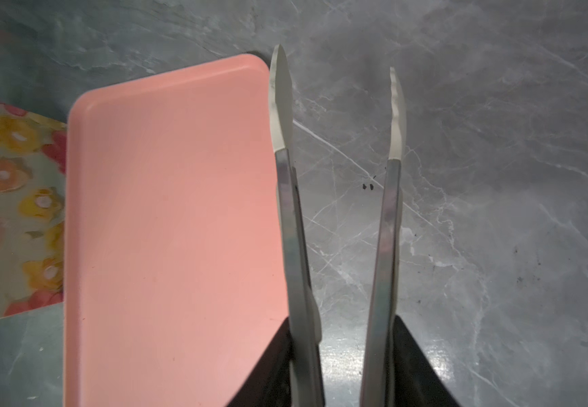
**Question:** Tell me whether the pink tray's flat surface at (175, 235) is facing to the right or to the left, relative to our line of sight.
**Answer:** to the left

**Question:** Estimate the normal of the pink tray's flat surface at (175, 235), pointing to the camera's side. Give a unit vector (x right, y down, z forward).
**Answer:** (-0.32, -0.07, -0.94)

